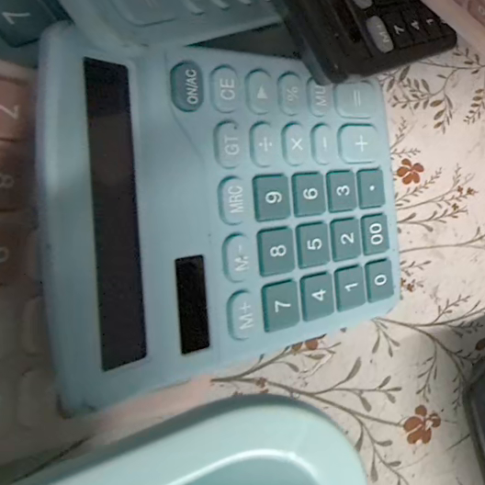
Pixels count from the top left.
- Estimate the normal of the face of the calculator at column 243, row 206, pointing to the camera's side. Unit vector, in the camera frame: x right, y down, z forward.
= (0.56, -0.07, -0.83)
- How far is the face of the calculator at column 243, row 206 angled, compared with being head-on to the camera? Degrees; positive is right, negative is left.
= 34
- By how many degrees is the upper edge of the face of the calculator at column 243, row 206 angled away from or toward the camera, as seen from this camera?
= away by 7 degrees
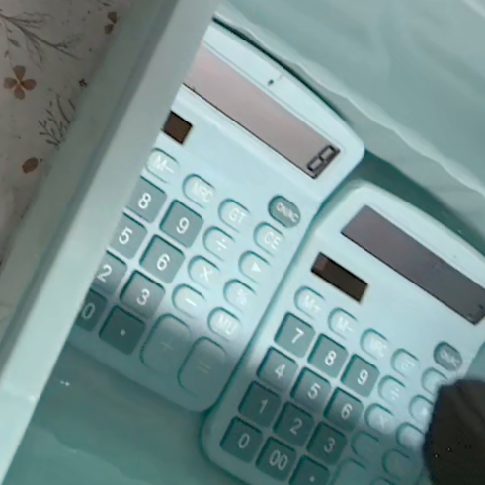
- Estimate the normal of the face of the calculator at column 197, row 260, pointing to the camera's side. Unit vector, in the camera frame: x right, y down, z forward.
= (0.42, 0.28, -0.86)
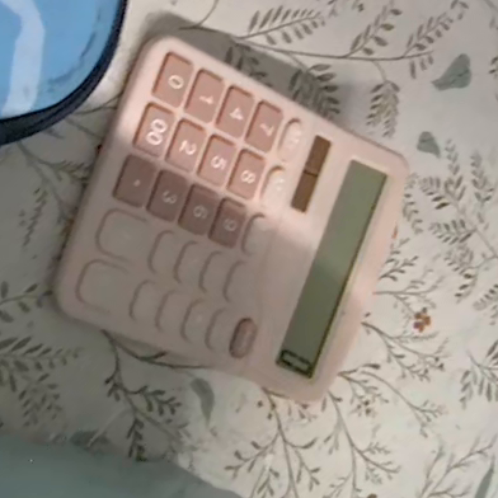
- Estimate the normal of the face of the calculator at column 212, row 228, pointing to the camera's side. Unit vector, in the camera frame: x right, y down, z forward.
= (0.55, 0.23, -0.80)
